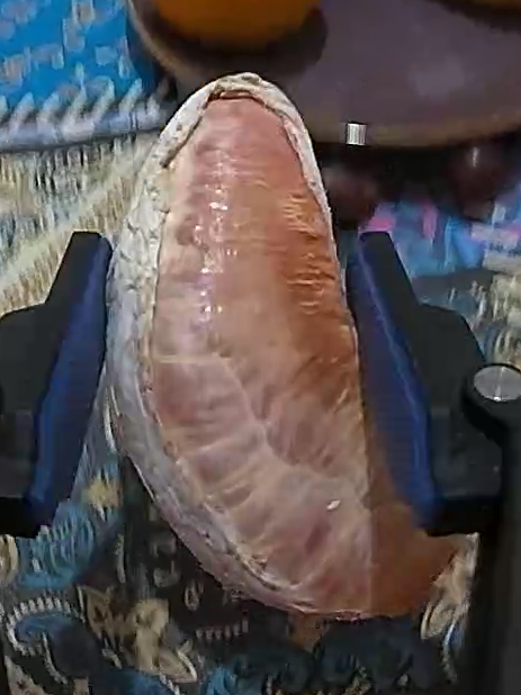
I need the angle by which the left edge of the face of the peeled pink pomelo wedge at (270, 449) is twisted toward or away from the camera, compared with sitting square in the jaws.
10° toward
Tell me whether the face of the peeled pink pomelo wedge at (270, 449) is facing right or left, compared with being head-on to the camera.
right
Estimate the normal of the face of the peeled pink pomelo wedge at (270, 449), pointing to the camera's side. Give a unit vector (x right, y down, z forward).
x=0.22, y=-0.08, z=-0.97
